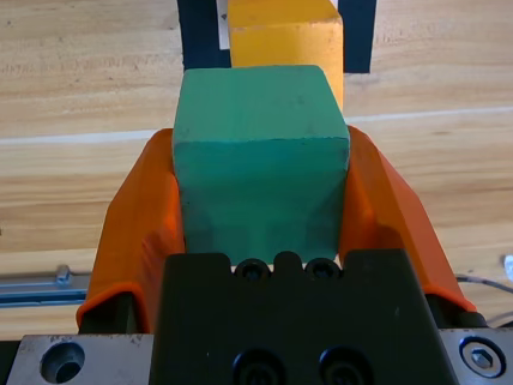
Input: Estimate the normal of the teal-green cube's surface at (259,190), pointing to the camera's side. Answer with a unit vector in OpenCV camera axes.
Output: (0.02, 0.66, -0.75)
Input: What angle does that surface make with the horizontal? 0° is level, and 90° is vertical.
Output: 3 degrees.
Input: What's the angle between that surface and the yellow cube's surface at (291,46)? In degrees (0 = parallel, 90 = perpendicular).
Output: 5 degrees.
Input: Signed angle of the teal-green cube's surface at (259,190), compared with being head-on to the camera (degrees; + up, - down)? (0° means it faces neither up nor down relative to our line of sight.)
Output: -41
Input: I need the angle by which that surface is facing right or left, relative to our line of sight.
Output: Right by 2 degrees.
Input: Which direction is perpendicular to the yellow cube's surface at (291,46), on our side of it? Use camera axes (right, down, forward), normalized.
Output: (0.04, 0.59, -0.80)
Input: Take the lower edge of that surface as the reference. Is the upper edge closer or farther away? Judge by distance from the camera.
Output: Closer.
